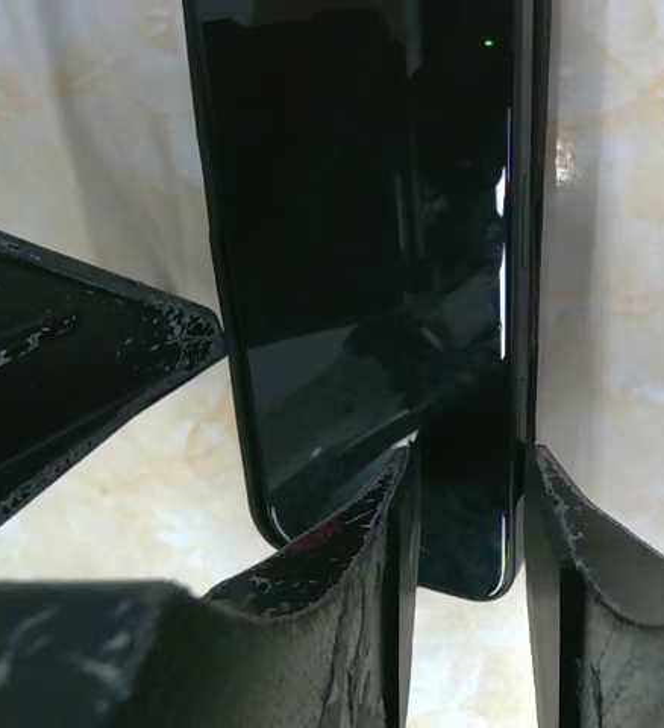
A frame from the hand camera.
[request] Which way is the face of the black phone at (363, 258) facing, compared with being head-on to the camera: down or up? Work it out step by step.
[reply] Normal (right, down, forward): [-0.43, 0.34, -0.84]
Result: down
